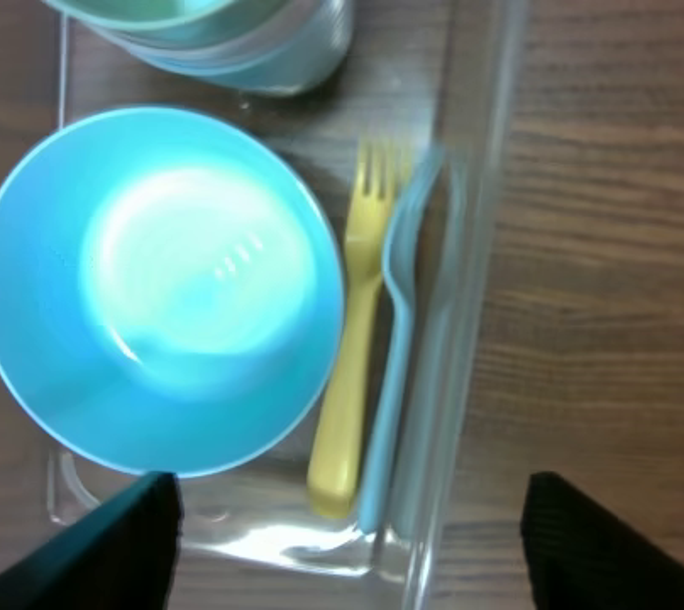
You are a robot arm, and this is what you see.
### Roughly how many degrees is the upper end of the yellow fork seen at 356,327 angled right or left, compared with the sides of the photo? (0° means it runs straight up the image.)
7° right

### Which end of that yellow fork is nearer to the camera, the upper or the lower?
upper

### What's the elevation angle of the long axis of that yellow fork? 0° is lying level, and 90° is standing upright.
3°

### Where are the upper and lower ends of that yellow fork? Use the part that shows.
380,141 and 332,517

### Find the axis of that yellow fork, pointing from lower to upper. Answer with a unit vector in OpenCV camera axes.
x=0.12, y=-0.99, z=-0.11

